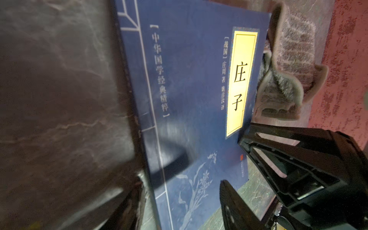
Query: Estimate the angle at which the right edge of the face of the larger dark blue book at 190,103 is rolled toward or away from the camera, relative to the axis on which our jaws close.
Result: 35° away
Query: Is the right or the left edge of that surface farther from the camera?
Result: Right
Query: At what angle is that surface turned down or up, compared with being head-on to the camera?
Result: 12° down
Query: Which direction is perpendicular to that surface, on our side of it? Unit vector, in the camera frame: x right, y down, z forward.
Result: (0.58, 0.23, -0.78)
